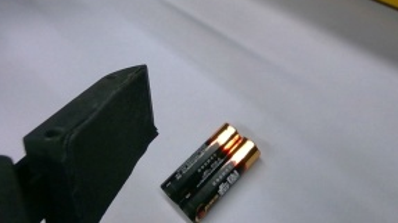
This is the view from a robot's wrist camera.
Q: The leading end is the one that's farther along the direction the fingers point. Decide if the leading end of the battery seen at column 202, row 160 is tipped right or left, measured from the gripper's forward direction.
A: Right
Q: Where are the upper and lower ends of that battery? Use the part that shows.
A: column 233, row 127 and column 169, row 197
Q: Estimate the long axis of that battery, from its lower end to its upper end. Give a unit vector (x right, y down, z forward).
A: [0.70, -0.69, 0.20]
